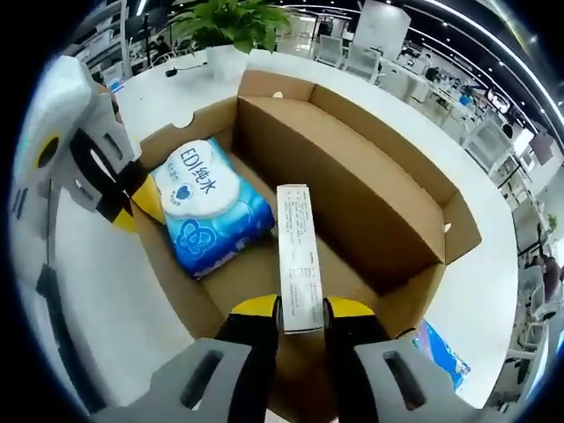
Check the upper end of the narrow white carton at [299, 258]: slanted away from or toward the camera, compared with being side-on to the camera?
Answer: away from the camera
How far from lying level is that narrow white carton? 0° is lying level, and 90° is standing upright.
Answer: 4 degrees
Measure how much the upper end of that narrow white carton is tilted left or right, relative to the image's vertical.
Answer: 4 degrees left
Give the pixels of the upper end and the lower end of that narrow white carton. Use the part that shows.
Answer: [293, 184] and [305, 332]
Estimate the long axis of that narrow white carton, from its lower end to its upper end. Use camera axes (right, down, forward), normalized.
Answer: (-0.03, -0.88, 0.48)
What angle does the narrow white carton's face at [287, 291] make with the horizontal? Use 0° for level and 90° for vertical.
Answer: 4 degrees
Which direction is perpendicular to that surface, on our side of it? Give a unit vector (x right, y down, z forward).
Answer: (0.03, -0.49, -0.87)
